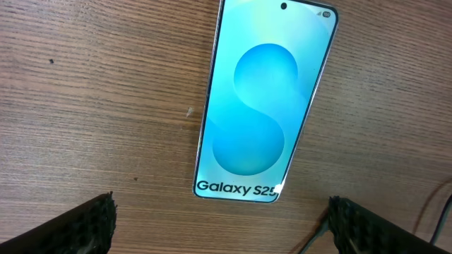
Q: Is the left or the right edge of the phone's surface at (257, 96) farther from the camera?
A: The right edge
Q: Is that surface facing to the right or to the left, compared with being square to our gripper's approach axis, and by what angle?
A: To the right by 5°
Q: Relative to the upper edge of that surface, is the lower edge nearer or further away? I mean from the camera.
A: Further away
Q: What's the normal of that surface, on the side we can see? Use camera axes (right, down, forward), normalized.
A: [0.08, 0.41, -0.91]
